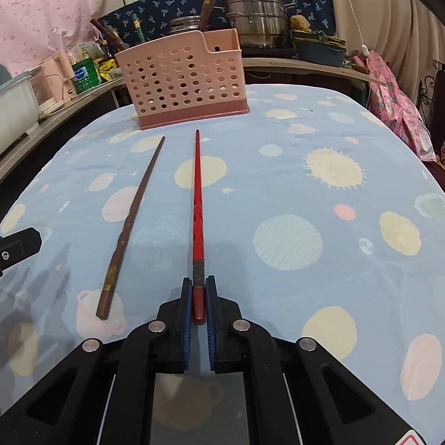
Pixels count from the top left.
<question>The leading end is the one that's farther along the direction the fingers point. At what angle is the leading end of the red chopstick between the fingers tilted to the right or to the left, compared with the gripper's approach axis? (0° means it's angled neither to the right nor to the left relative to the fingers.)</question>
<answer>Left by 1 degree</answer>
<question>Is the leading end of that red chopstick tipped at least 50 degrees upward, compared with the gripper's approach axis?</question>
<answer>No</answer>
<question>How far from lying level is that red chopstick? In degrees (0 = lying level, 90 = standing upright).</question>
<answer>1 degree</answer>
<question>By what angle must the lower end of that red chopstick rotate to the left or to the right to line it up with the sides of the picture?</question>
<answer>0 degrees</answer>
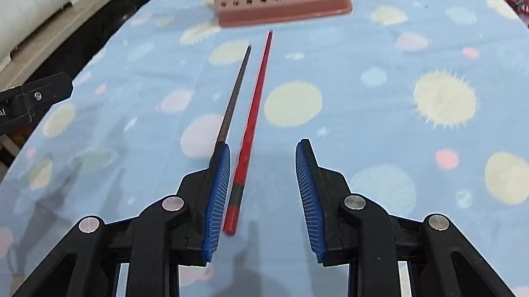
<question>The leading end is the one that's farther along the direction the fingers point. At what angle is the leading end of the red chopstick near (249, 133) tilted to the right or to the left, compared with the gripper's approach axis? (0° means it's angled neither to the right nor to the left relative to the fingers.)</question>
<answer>Right by 9 degrees</answer>
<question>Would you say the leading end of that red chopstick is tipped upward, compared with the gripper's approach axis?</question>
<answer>Yes</answer>
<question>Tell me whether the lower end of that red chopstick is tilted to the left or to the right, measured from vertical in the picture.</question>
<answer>Left</answer>
